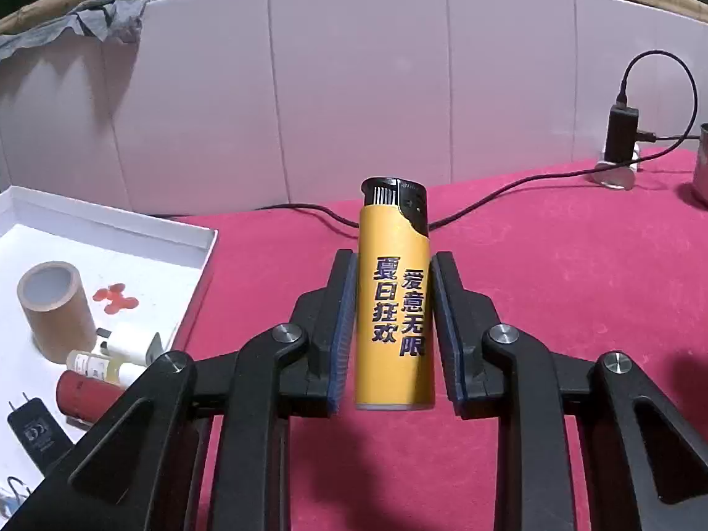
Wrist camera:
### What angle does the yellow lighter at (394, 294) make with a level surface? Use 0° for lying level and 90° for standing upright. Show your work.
Ends: upper (393, 176); lower (396, 410)
Axis, lower to upper (right, down, forward): (0.04, -0.94, 0.35)
Up: (-0.10, -0.82, -0.56)
Result: 35°.

